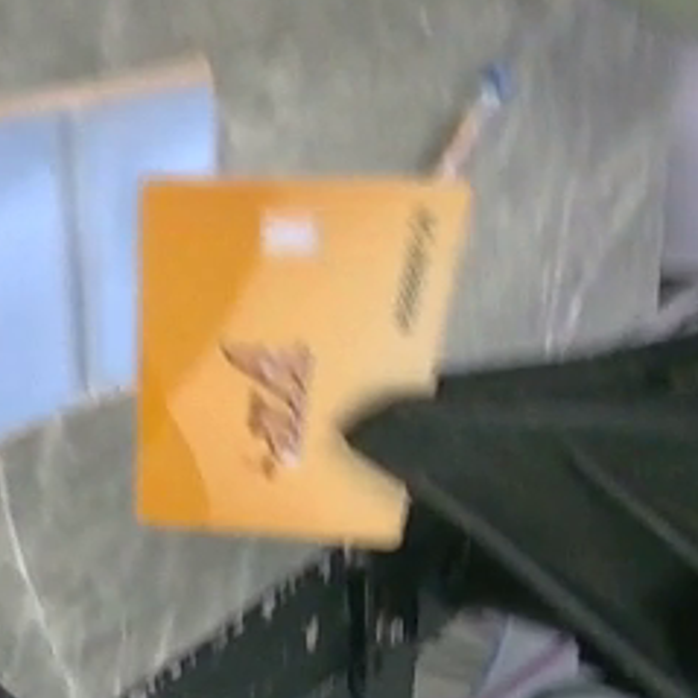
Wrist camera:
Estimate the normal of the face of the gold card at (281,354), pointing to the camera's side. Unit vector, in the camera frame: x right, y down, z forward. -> x=0.07, y=0.56, z=-0.83
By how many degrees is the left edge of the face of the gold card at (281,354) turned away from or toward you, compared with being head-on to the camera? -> Toward by 2 degrees.
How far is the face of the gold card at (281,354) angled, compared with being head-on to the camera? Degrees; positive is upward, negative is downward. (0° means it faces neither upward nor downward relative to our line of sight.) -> -34
